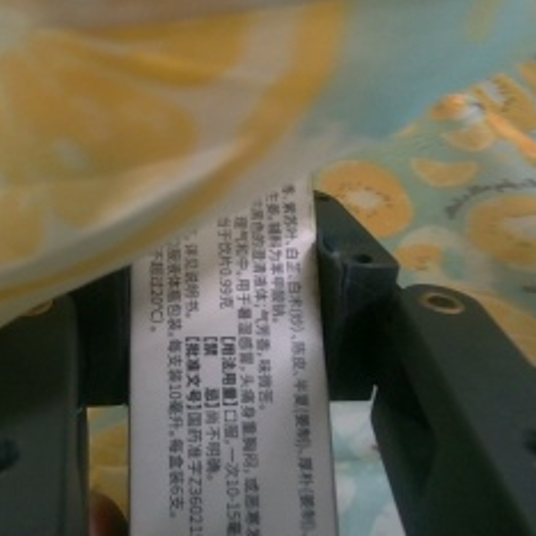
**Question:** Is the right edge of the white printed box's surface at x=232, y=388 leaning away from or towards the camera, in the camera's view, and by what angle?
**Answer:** 6° away

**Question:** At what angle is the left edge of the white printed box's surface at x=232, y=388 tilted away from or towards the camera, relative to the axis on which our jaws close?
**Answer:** 1° towards

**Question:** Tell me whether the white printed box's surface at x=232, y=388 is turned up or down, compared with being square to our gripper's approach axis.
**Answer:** up

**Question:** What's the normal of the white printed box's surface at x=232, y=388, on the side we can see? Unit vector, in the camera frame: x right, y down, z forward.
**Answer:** [0.17, -0.27, -0.95]

